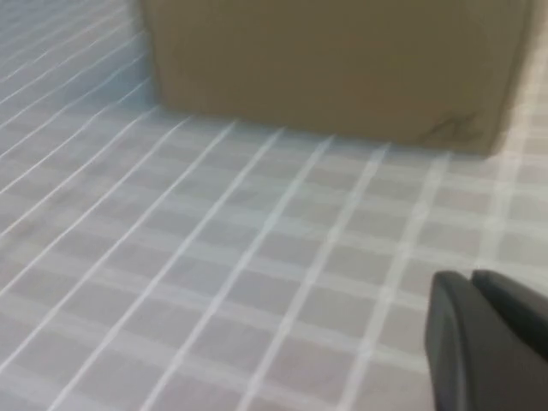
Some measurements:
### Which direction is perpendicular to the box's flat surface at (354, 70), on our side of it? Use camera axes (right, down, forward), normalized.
x=-0.43, y=0.58, z=-0.69

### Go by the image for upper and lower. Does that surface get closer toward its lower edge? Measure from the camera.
Nope.

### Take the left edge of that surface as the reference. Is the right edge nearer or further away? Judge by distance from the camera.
Nearer.

